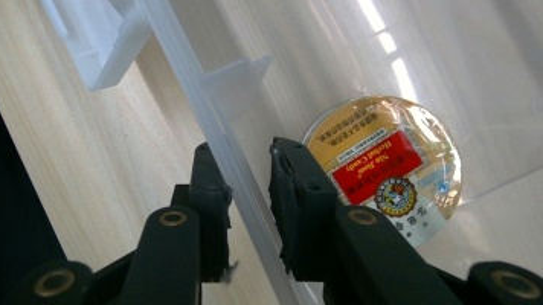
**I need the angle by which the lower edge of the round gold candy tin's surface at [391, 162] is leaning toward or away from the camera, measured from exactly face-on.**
2° away

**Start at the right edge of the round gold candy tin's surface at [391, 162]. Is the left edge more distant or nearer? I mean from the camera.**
nearer

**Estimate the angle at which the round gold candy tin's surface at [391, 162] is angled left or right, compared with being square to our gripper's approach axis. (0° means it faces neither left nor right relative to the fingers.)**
4° left

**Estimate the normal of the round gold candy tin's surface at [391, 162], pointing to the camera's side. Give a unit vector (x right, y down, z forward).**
x=0.10, y=0.01, z=-0.99

